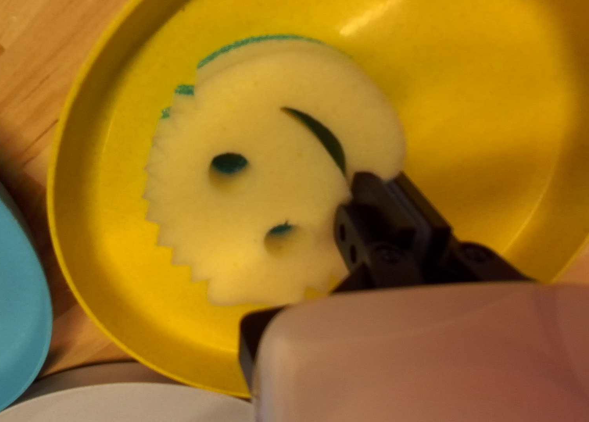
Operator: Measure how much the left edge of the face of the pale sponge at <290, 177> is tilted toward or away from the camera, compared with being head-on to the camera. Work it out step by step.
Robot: Normal (right, down, forward): [0.18, 0.47, -0.87]
Result: 11 degrees toward.
